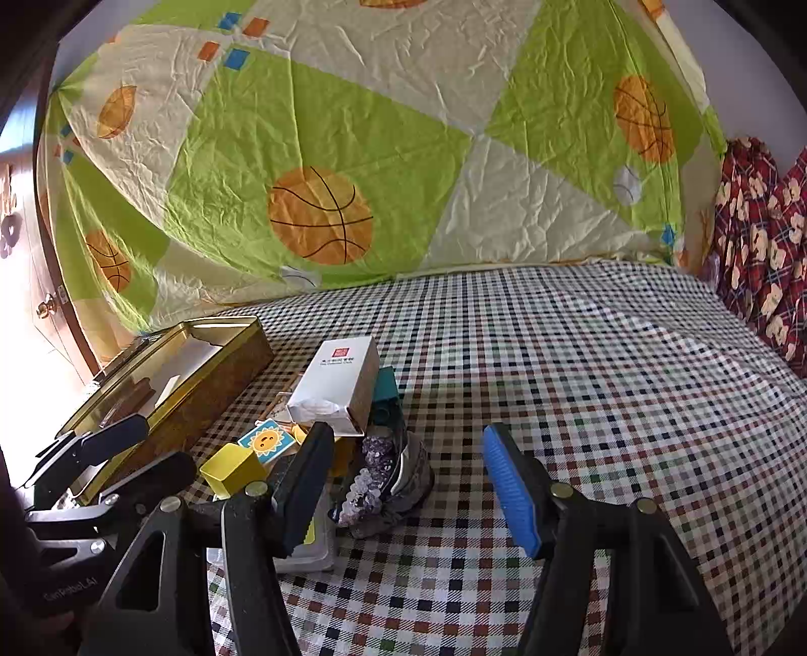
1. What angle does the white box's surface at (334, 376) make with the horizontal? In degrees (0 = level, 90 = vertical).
1 degree.
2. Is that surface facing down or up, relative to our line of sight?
Up.
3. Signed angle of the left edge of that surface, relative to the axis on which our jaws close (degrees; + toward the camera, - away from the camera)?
-8
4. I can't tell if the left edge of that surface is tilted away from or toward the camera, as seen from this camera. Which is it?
Away.
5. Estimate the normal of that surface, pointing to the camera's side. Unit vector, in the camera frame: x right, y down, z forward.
[-0.14, -0.87, -0.46]
